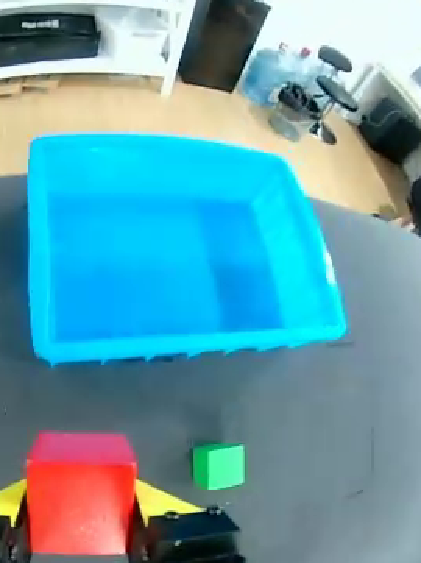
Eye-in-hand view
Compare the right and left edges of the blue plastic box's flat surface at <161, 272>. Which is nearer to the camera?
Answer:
Left
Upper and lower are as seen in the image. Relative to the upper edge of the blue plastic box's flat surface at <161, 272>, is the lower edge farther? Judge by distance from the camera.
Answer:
No
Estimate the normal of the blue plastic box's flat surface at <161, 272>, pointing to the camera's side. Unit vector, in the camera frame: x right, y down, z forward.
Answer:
[0.41, -0.37, -0.83]
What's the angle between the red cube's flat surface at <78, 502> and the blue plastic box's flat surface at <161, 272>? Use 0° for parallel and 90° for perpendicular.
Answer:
10°
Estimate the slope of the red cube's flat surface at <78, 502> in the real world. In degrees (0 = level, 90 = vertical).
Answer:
11°
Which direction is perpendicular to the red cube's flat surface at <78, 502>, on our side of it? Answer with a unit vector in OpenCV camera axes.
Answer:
[0.35, -0.23, -0.91]
